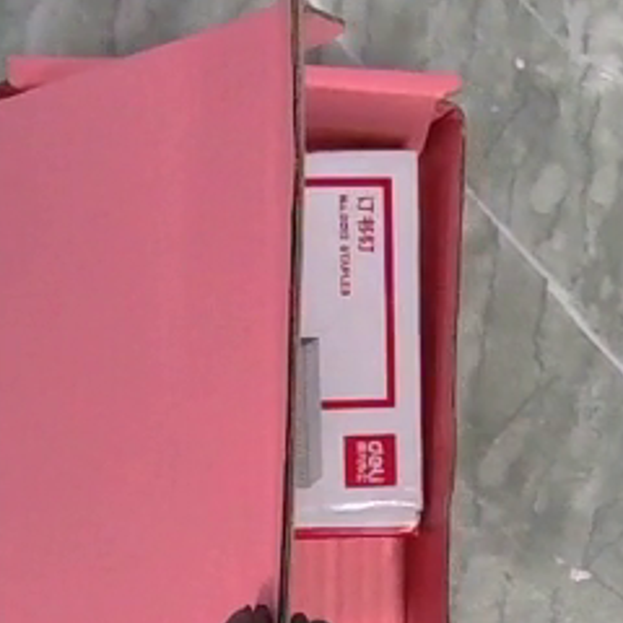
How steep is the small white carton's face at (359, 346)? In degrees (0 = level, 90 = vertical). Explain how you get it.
Normal (right, down, forward): [0.08, 0.02, -1.00]
Up: [0.07, -0.06, -1.00]
Result: 5 degrees.

